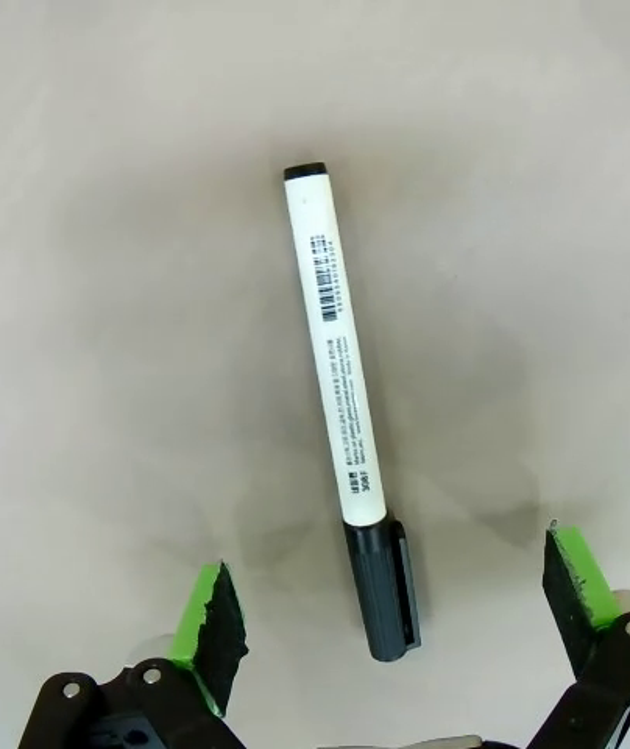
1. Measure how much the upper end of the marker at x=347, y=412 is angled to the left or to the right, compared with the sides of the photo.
11 degrees to the left
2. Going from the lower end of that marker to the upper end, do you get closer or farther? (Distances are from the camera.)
closer
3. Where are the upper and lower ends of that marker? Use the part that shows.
x=300, y=165 and x=395, y=659
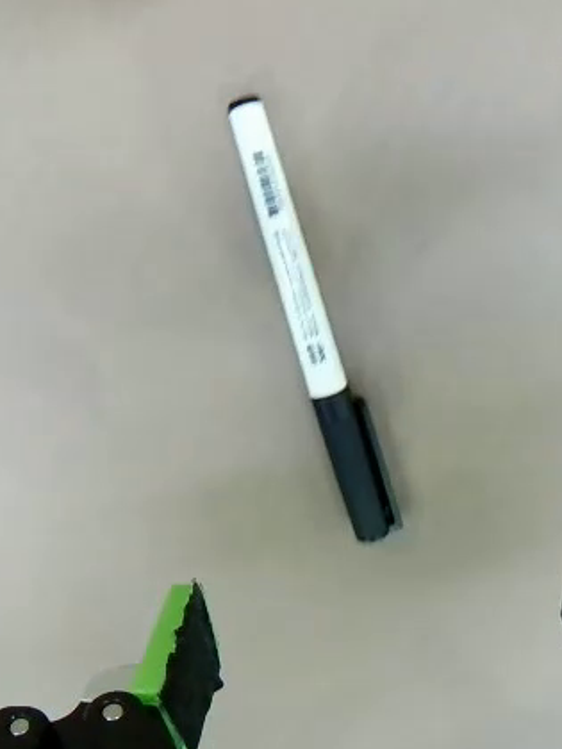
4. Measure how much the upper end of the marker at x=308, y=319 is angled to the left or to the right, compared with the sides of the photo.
17 degrees to the left
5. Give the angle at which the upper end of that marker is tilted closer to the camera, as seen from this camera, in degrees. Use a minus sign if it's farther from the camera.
6
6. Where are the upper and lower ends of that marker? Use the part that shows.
x=240, y=99 and x=378, y=539
